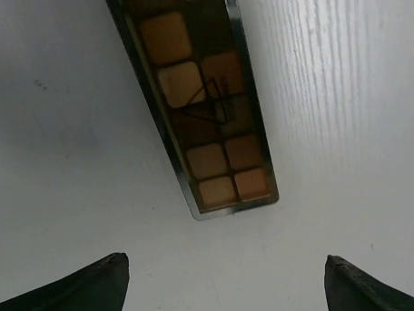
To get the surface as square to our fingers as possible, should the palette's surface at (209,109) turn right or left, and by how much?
Turn it left by 3°
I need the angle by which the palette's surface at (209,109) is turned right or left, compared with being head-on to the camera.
Left by 2°
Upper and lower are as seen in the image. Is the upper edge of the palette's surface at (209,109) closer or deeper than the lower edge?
Closer
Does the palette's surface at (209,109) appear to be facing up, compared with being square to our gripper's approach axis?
Yes
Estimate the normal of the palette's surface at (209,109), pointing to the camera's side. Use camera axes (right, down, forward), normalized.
x=-0.03, y=0.44, z=-0.90
